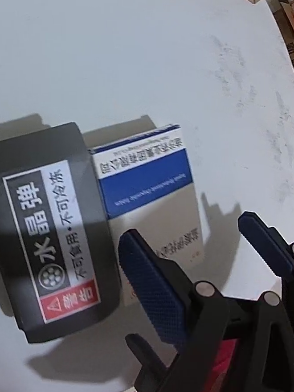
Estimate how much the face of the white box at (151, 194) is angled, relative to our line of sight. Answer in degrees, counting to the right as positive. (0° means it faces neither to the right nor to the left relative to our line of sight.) 38
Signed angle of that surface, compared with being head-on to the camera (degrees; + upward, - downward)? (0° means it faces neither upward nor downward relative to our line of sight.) -2
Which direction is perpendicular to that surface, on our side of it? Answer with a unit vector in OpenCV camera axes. [0.60, 0.03, -0.80]
